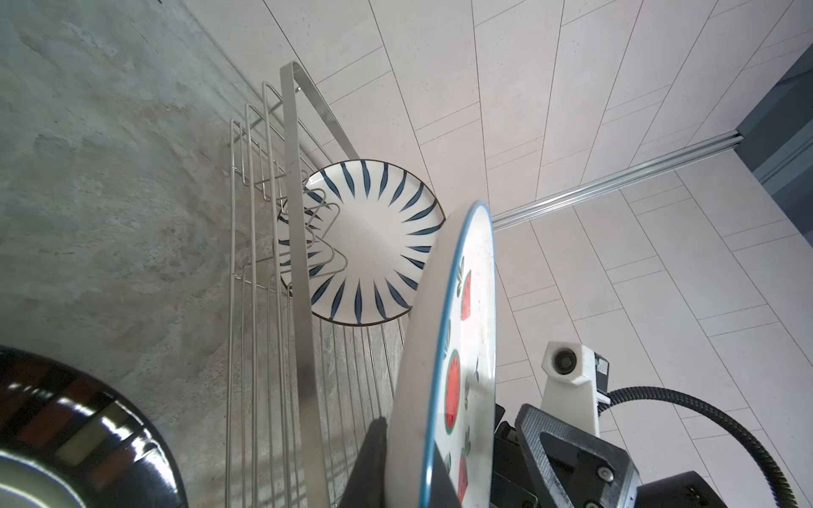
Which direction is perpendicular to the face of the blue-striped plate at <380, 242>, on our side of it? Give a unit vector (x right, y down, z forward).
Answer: x=0.06, y=-0.42, z=-0.91
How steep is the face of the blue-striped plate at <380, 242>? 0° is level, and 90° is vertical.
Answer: 69°
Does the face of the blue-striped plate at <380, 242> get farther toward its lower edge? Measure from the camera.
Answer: No
